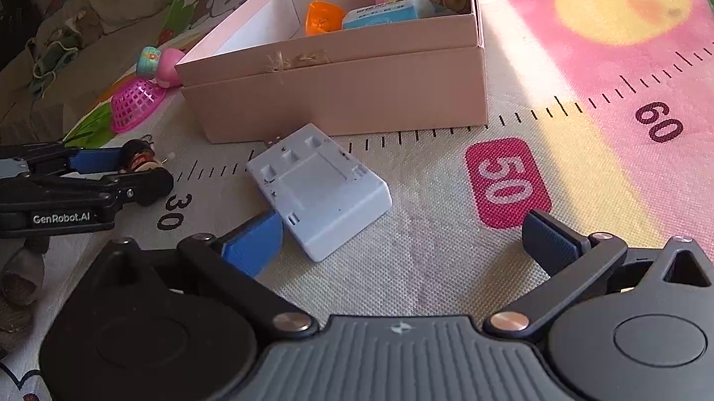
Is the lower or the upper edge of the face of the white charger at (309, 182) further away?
Upper.
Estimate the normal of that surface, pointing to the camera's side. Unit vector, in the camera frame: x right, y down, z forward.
x=-0.28, y=-0.60, z=-0.75
